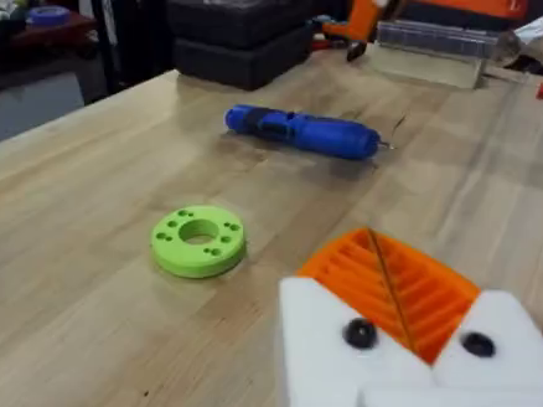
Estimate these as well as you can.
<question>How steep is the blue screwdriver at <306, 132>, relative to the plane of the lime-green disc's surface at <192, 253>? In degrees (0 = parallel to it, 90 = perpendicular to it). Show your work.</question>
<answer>Ends: left <226, 115>; right <388, 149>
Axis, right to left (right, down, forward): [-0.90, -0.25, 0.36]
Other normal: [0.01, -0.81, -0.59]
Result: 1°</answer>
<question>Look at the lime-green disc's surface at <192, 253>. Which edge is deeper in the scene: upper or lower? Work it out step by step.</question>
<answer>Normal (right, down, forward): [0.01, -0.81, -0.59]
Result: Upper</answer>
